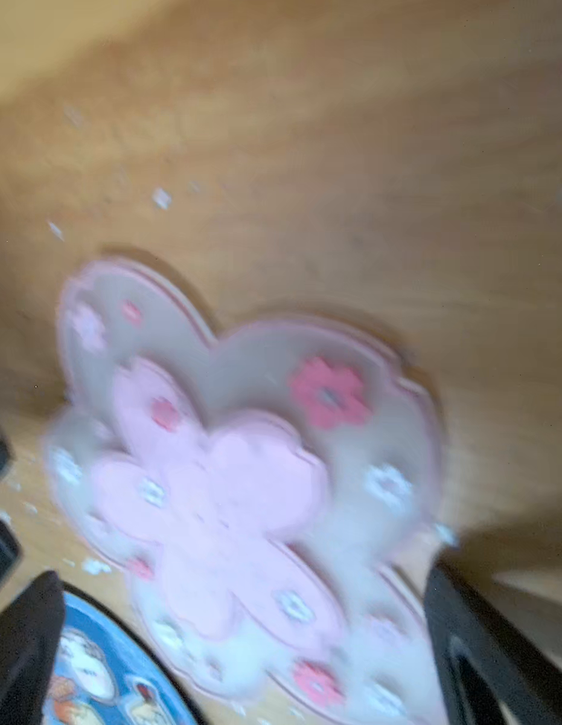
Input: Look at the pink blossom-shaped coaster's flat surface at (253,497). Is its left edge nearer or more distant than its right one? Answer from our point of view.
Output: More distant.
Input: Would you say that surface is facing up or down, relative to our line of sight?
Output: Down.
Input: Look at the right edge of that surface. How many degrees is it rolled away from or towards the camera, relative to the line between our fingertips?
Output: 31 deg towards the camera.
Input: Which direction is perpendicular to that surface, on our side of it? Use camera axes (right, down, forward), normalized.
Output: x=-0.41, y=0.31, z=-0.86
